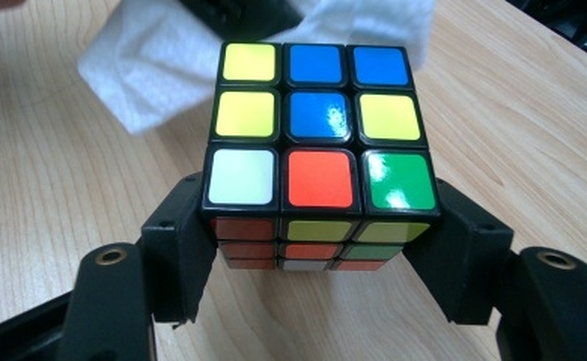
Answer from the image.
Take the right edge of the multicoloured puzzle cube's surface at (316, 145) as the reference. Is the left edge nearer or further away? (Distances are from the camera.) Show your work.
Normal (right, down, forward): x=0.09, y=-0.44, z=-0.89
Result: Nearer
